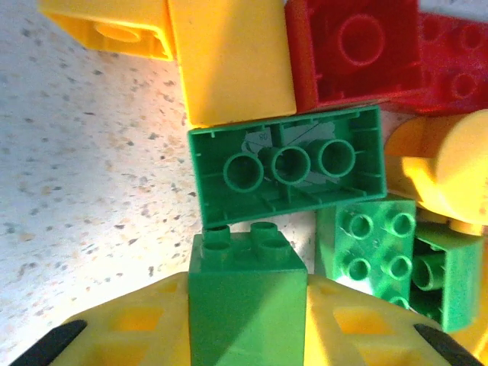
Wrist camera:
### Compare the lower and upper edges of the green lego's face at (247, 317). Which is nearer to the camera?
upper

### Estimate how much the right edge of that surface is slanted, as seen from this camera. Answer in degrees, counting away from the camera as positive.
5

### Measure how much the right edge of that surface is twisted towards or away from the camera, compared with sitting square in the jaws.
away by 5°

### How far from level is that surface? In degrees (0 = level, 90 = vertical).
4°

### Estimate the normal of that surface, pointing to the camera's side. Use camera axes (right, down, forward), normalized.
(0.06, 0.12, -0.99)

